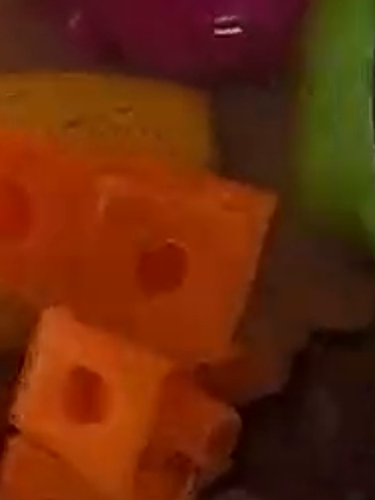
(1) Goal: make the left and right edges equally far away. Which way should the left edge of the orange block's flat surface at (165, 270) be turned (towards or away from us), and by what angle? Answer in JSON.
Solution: {"turn": "towards", "degrees": 9}
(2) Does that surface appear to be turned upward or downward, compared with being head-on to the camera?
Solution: Down
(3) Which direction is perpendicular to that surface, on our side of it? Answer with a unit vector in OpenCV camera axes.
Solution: [-0.14, 0.16, -0.98]
